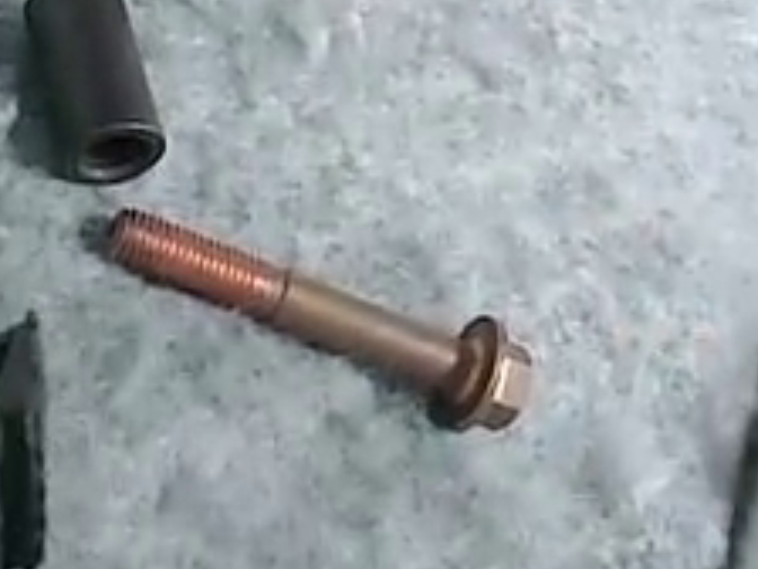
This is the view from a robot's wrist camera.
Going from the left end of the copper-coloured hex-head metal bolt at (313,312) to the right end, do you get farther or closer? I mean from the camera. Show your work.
Ends: right (528,399); left (109,228)
Axis, left to right (right, down, forward): (0.87, 0.36, 0.33)
Result: Farther
